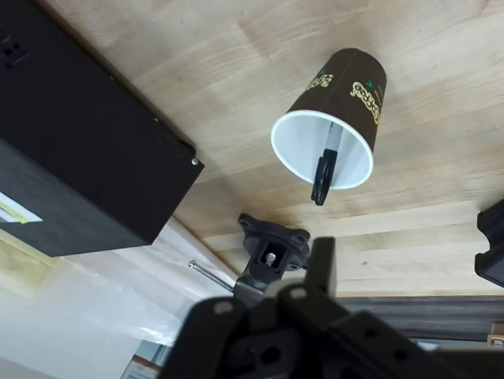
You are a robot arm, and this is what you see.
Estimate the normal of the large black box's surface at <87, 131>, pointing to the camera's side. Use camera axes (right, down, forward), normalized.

x=0.64, y=-0.19, z=-0.75

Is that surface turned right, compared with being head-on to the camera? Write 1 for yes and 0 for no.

1

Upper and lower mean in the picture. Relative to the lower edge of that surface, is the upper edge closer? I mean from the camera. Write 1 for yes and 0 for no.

0

